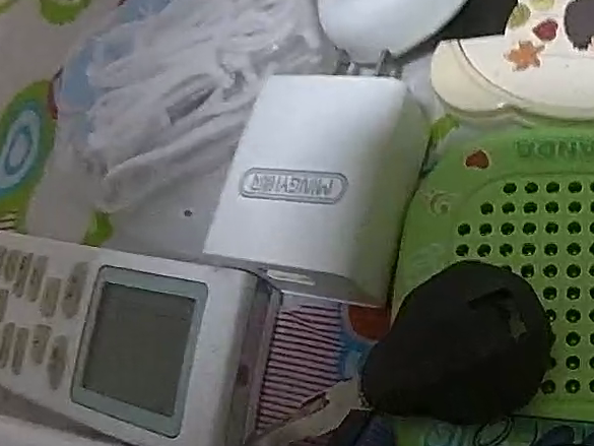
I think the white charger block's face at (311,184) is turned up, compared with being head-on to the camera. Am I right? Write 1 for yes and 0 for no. 1
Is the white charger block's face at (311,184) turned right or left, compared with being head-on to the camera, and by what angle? 28° left
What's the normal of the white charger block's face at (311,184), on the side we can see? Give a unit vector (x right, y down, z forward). (-0.46, -0.37, -0.81)
